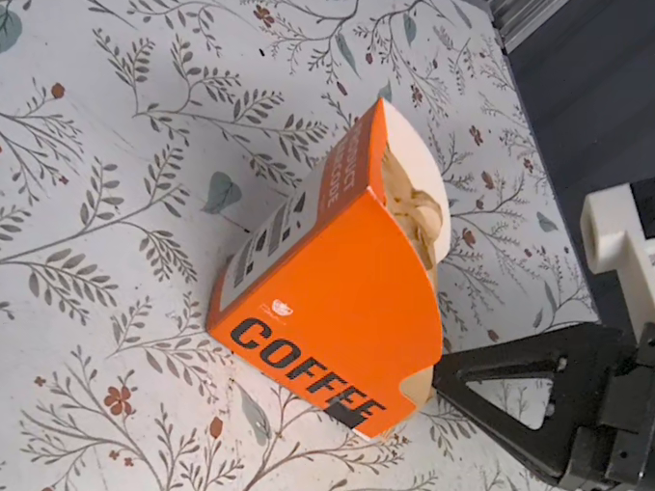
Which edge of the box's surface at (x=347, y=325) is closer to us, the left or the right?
right

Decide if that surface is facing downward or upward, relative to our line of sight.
down

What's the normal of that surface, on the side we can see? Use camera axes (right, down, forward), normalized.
[-0.17, 0.66, -0.73]

